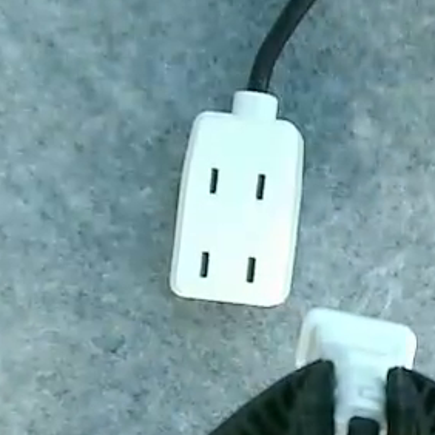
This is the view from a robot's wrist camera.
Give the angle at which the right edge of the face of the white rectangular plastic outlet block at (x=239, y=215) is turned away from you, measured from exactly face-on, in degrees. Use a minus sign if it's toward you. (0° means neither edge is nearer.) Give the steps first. Normal (right, down, forward): (-0.18, -0.05, -0.98)
Result: -9
